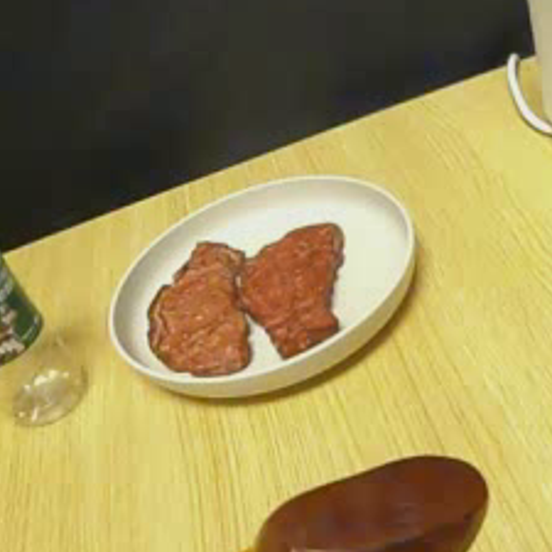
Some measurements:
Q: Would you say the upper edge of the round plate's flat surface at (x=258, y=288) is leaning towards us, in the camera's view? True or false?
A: false
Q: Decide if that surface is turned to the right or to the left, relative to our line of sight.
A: left
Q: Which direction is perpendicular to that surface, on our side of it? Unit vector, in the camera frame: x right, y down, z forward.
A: (-0.35, -0.72, -0.59)
